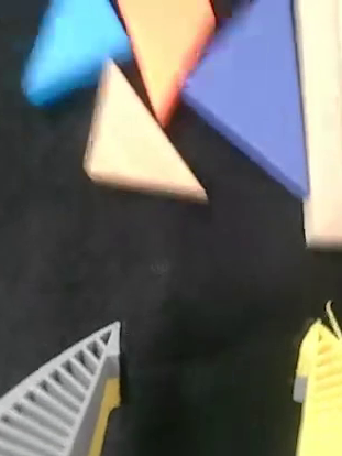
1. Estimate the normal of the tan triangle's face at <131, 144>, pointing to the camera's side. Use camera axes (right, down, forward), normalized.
x=-0.01, y=-0.17, z=-0.98
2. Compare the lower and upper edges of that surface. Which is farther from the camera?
upper
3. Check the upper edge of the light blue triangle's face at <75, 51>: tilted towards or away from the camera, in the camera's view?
away
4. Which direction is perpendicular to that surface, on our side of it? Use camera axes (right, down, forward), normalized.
x=-0.01, y=-0.25, z=-0.97
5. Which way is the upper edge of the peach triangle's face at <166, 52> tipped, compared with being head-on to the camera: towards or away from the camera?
away
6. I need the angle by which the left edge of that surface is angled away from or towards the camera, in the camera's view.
away by 1°
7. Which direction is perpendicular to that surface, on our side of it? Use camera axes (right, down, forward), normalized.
x=0.00, y=-0.19, z=-0.98
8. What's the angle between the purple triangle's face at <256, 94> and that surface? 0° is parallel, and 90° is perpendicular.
1°
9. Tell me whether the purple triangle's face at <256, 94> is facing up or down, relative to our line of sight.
up
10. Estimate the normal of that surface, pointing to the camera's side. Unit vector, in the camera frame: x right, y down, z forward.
x=-0.01, y=-0.21, z=-0.98
